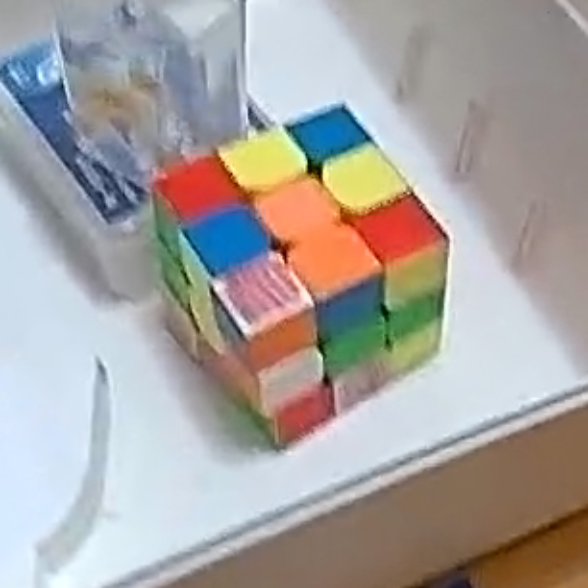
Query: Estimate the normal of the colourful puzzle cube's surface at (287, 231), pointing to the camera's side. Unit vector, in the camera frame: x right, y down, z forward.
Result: x=-0.03, y=-0.58, z=-0.81
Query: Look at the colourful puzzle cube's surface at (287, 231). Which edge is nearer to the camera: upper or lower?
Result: the lower edge
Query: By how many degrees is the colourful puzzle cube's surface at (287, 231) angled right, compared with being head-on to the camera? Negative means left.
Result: -2
